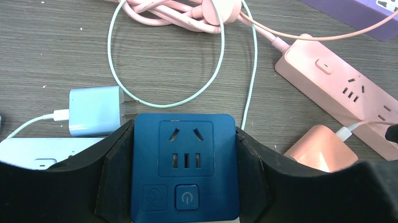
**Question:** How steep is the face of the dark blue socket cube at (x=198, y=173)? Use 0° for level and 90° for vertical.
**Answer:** 2°.

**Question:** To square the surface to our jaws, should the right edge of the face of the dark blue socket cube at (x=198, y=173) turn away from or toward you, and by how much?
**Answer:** Turn it toward me by 6°.

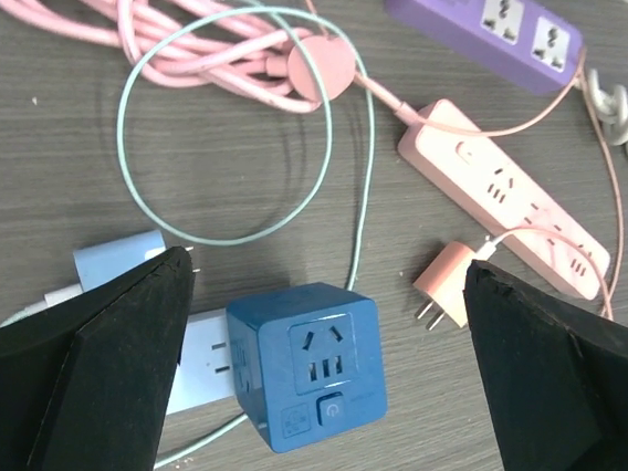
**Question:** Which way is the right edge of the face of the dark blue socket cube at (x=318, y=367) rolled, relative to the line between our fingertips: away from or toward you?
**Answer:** Away.

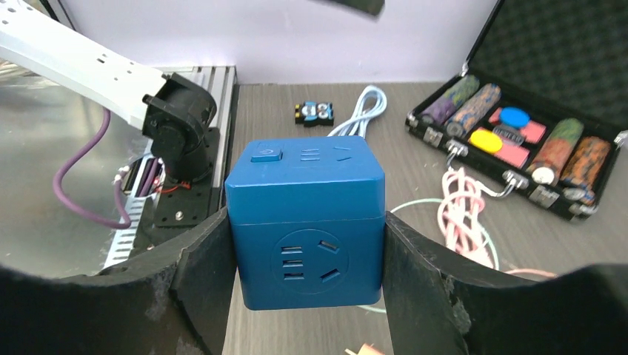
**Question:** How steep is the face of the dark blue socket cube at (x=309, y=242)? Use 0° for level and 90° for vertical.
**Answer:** 61°.

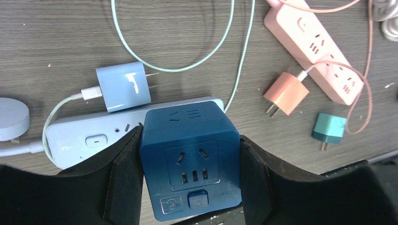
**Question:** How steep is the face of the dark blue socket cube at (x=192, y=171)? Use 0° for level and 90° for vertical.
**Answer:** 13°.

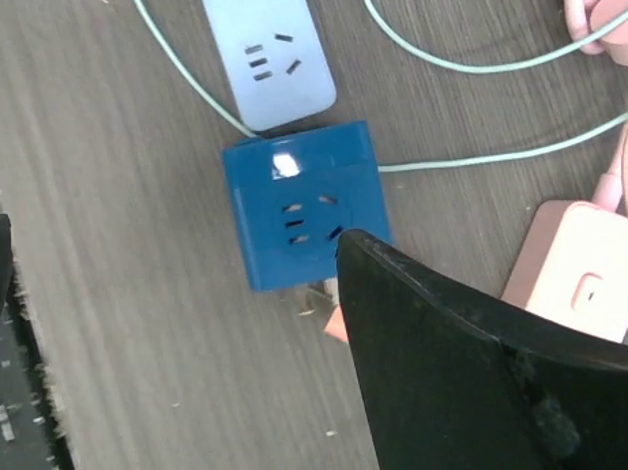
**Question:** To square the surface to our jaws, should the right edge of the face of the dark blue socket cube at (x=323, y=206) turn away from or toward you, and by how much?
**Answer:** Turn it away from me by 2°.

